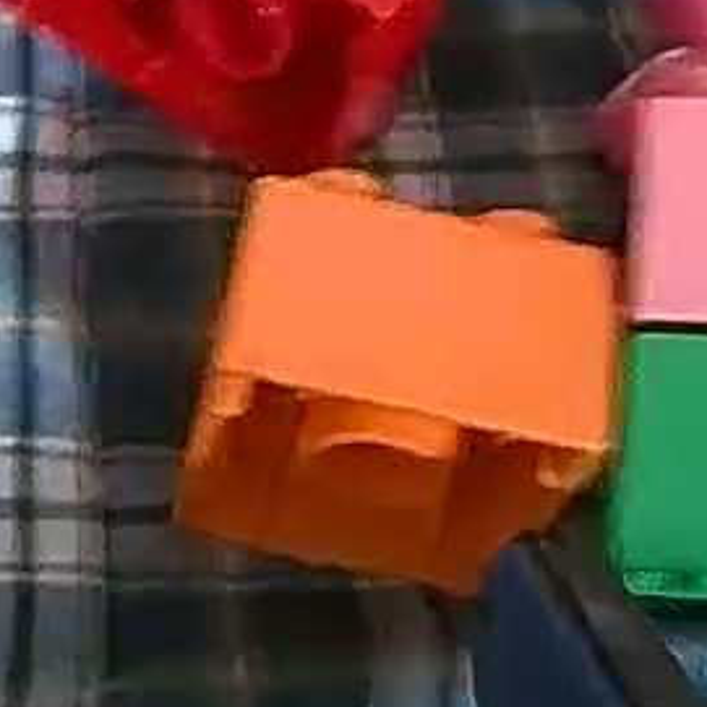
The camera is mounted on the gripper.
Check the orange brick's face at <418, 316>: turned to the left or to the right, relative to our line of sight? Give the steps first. Normal (right, down, forward): (0.13, -0.43, -0.89)
Result: To the right.
